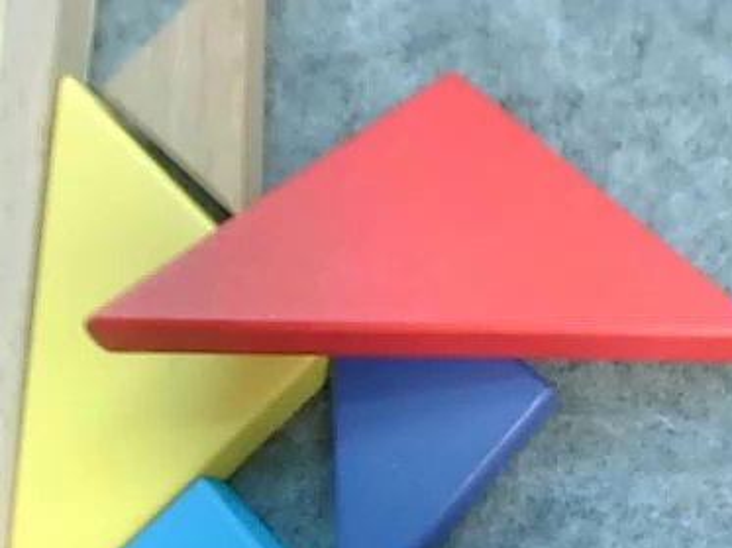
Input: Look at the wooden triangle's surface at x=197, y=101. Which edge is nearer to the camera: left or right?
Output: Right
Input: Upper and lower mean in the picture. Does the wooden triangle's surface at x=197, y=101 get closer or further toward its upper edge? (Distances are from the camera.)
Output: Further
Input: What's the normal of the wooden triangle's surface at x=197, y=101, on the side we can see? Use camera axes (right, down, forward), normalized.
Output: x=-0.34, y=-0.35, z=-0.87
